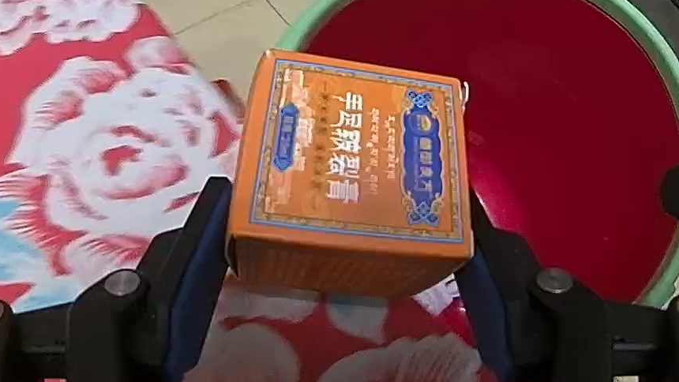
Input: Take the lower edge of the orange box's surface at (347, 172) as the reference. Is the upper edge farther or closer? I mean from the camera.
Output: farther
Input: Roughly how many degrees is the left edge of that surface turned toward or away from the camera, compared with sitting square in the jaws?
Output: 3 degrees toward
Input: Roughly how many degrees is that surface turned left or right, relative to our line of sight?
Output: 5 degrees right
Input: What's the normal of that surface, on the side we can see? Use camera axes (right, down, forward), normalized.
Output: [0.06, -0.34, -0.94]
